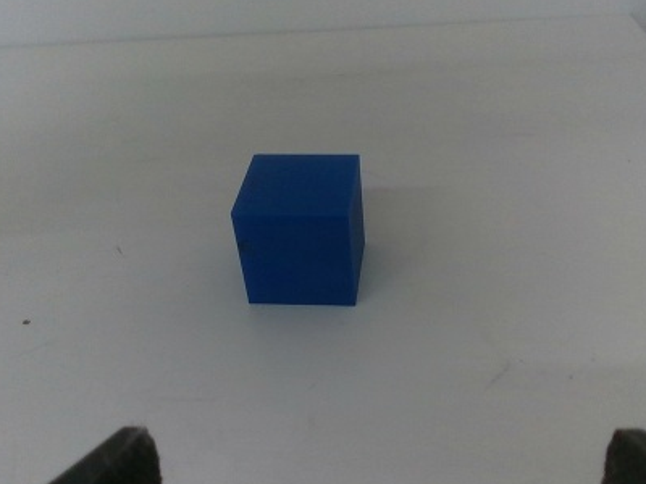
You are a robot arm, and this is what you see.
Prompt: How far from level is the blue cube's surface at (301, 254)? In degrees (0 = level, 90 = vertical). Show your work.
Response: Normal (right, down, forward): (-0.12, 0.59, -0.80)
Up: (-0.08, -0.81, -0.58)
Result: 90 degrees

